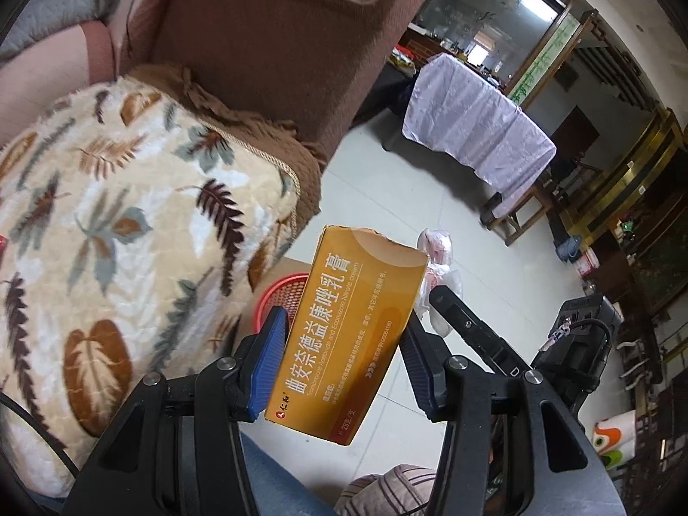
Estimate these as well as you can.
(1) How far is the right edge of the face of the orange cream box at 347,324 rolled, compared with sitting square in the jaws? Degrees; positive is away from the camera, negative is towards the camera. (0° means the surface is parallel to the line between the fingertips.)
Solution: -7
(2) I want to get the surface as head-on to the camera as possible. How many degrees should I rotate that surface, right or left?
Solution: turn it 5° right
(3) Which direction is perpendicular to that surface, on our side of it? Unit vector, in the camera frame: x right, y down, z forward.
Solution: (-0.10, -0.01, -1.00)
